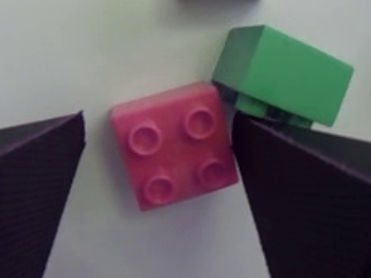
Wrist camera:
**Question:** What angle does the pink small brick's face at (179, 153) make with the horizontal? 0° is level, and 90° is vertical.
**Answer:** 4 deg.

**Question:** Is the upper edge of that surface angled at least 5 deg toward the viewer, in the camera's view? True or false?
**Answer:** True.

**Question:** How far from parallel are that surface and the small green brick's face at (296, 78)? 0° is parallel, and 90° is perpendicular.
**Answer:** 2 deg.

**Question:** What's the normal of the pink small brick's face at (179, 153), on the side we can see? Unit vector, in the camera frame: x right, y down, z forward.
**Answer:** (0.13, 0.22, -0.97)

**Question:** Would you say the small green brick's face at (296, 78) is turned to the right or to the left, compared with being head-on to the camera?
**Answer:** Right.

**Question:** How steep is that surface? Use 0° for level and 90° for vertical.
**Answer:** 2 deg.

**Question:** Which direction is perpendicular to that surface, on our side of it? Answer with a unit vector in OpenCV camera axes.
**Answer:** (0.14, 0.24, -0.96)

